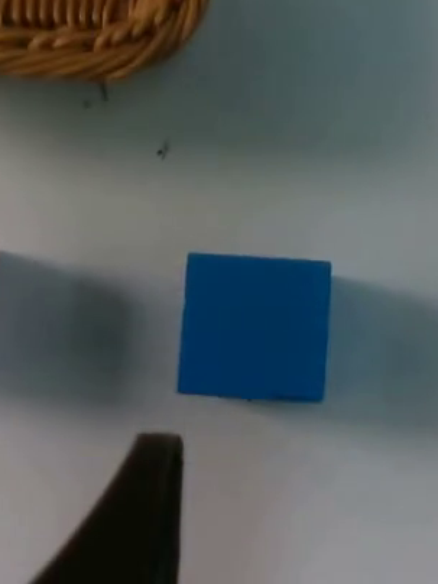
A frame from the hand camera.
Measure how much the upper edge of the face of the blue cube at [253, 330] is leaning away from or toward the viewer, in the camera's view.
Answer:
away from the viewer by 4°
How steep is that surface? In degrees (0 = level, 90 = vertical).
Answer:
1°
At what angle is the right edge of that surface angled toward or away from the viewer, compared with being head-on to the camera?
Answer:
0°
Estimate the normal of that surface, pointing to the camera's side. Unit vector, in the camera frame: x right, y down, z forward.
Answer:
x=-0.03, y=-0.12, z=-0.99
